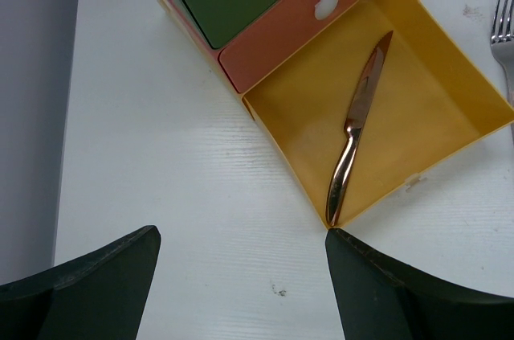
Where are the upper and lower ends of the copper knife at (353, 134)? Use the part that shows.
(382, 30) and (328, 225)

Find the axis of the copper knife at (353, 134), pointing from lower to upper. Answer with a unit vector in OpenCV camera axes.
[0.28, -0.95, 0.14]

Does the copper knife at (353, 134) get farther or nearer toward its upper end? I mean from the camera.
Farther.

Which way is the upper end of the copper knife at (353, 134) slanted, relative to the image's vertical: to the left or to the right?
Right.

